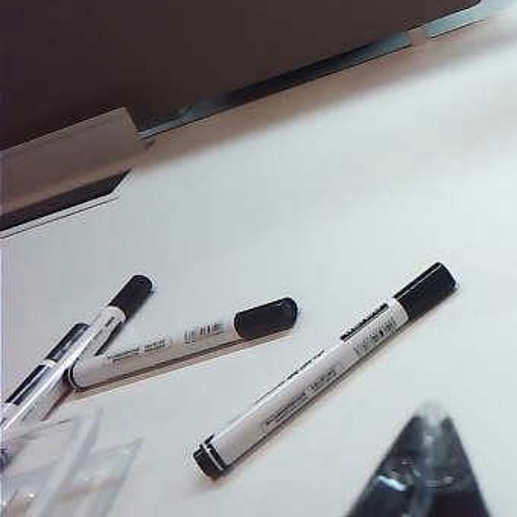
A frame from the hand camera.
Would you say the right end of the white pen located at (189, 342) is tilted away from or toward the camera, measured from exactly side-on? toward
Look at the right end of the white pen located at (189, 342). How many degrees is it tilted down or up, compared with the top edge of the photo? up by 17°
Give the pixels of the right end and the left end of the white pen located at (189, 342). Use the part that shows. (297, 309) and (66, 379)
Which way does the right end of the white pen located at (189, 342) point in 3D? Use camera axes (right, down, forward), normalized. x=0.86, y=-0.26, z=-0.45
